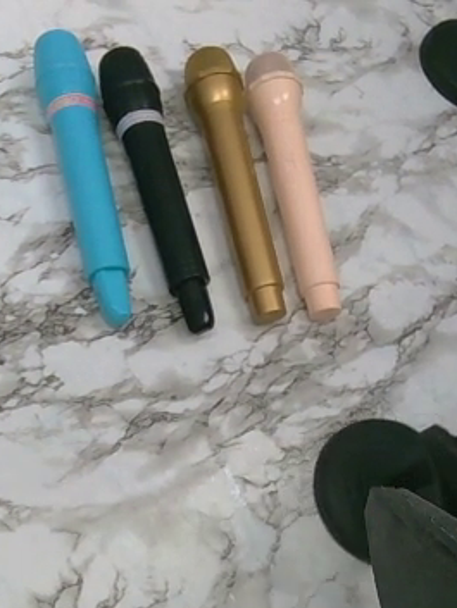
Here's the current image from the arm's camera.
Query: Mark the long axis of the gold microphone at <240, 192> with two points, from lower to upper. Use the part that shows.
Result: <272, 322> and <204, 47>
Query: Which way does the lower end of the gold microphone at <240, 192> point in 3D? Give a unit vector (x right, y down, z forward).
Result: x=0.21, y=0.90, z=-0.37
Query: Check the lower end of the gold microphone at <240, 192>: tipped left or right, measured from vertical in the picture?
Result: Right.
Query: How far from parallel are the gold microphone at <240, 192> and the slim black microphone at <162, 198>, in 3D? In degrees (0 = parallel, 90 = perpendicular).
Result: 5 degrees.
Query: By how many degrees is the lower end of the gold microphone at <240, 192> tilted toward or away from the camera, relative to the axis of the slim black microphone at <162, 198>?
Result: 3 degrees toward the camera.
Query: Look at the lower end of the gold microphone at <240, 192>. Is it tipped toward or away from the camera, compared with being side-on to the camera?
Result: Toward the camera.
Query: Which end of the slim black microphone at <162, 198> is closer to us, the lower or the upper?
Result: The lower end.
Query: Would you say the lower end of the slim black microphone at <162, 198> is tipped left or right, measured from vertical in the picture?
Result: Right.
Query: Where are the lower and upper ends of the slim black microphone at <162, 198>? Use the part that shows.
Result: <204, 331> and <114, 48>
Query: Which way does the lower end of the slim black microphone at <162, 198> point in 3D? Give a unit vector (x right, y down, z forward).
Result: x=0.30, y=0.90, z=-0.33
